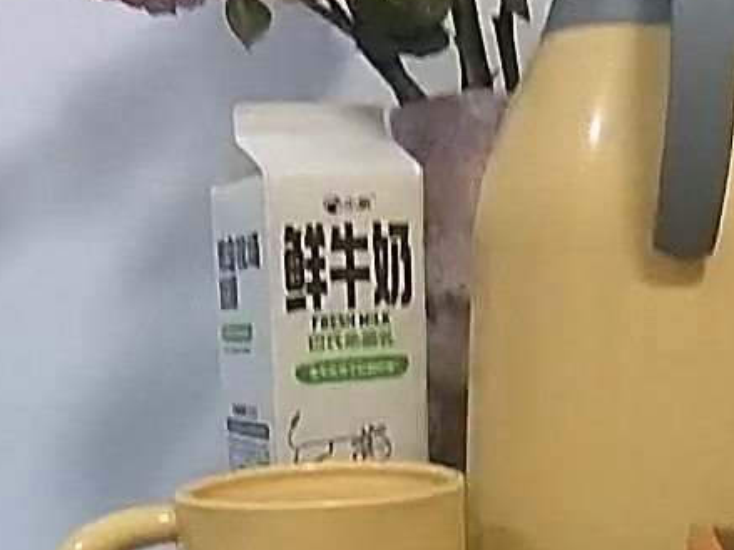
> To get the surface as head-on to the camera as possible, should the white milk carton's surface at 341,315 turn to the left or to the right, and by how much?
turn it 21 deg left
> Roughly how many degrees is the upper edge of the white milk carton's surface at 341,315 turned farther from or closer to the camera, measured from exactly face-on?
1 deg farther
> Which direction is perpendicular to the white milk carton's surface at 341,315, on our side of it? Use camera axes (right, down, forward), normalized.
x=0.37, y=-0.05, z=-0.93
